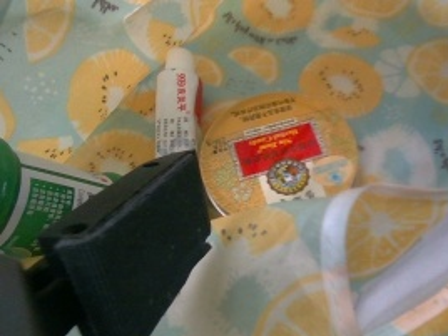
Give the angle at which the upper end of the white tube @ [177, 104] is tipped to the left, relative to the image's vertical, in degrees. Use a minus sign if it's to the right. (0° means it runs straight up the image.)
-2
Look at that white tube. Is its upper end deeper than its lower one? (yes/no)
yes
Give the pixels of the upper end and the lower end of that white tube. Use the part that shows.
[179, 47] and [175, 158]
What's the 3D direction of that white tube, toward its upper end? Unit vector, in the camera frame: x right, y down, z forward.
(-0.01, -0.88, 0.47)
